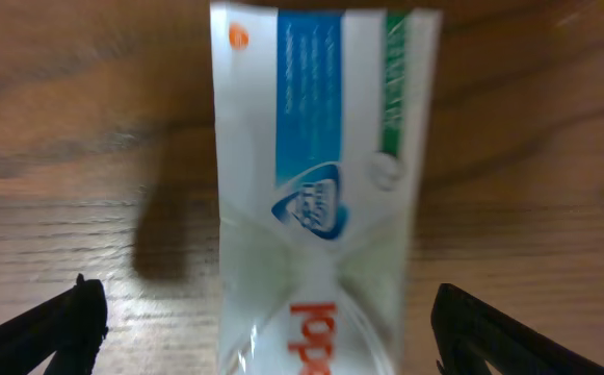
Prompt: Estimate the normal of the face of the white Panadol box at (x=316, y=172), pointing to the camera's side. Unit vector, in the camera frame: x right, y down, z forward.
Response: (0.12, 0.18, -0.98)

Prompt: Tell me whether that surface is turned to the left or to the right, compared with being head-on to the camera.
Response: Right

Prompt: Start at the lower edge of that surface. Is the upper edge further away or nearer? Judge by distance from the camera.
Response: Nearer

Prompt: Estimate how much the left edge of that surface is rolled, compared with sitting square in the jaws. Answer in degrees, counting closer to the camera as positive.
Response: 2

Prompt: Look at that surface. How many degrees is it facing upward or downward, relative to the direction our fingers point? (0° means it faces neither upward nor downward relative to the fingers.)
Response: 14 degrees up

